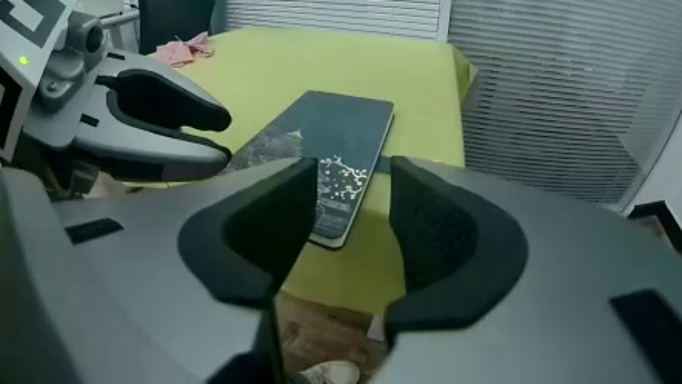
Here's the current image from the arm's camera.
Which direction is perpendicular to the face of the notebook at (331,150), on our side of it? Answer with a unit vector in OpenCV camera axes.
(-0.05, -0.62, -0.79)
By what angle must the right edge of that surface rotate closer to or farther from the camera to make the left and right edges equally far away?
turn it 6° farther from the camera
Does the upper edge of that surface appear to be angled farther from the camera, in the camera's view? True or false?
true
